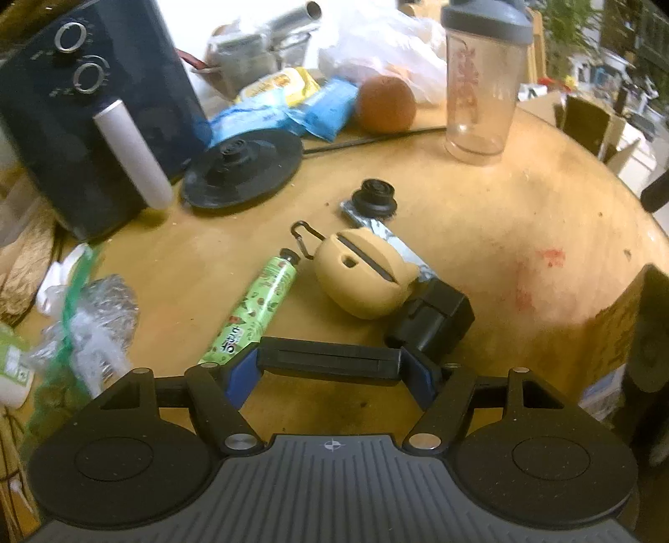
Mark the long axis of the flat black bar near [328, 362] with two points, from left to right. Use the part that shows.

[254, 352] and [402, 369]

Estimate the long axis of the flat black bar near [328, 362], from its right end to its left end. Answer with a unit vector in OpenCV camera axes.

(-0.99, -0.07, 0.14)

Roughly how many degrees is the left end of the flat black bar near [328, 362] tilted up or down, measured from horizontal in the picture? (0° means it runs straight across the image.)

7° up

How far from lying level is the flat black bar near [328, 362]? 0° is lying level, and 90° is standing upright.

3°

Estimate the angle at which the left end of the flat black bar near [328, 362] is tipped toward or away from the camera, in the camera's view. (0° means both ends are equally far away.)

8° away from the camera

